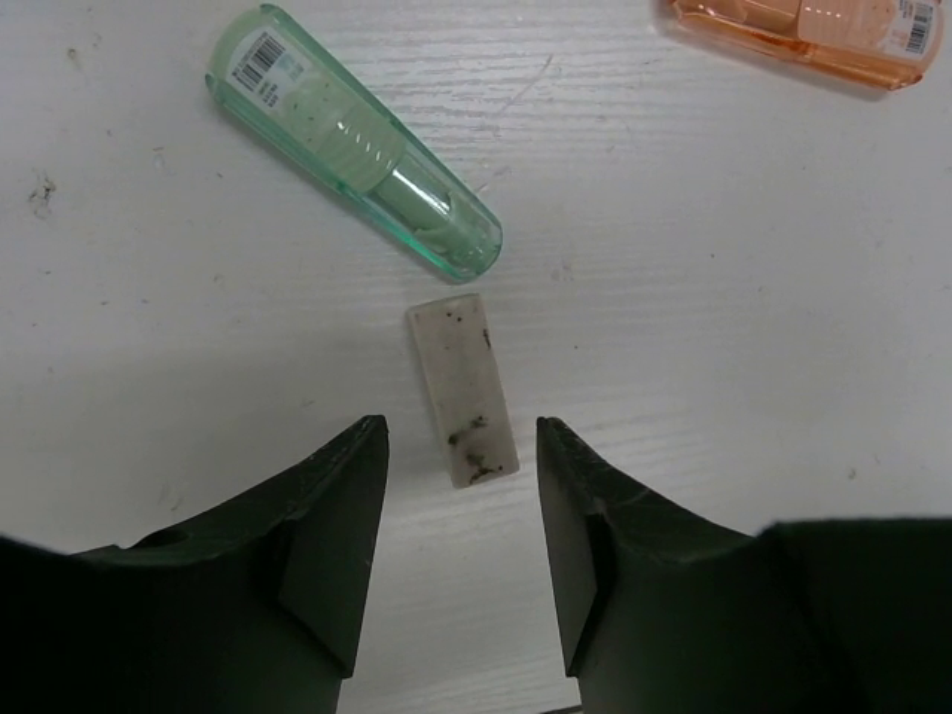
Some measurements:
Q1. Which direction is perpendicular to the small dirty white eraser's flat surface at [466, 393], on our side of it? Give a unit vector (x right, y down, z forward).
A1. [0.14, 0.14, -0.98]

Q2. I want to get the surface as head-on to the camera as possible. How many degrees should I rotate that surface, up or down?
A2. Turn it 11° up

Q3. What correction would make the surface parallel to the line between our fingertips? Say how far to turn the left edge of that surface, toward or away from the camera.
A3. Turn it 9° away from the camera

